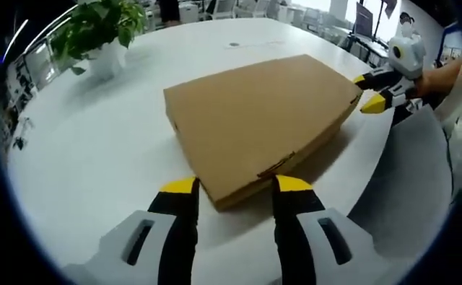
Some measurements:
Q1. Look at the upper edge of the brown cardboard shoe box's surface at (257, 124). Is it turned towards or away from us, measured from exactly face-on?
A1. Away.

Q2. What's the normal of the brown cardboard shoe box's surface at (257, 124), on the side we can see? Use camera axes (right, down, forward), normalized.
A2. (0.00, -0.56, -0.83)

